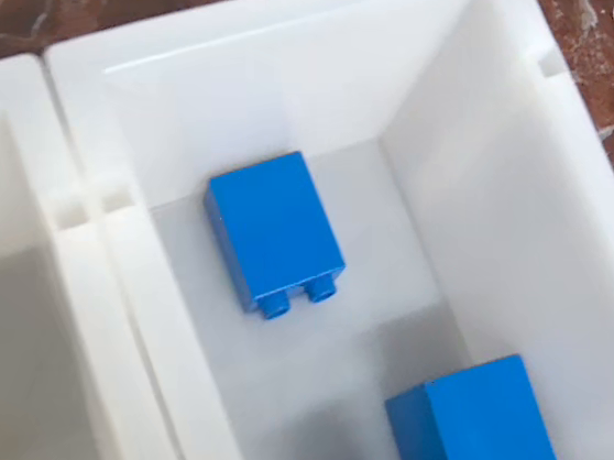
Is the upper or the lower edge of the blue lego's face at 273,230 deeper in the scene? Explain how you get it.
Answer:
Normal (right, down, forward): x=0.26, y=-0.37, z=-0.89
Result: Upper
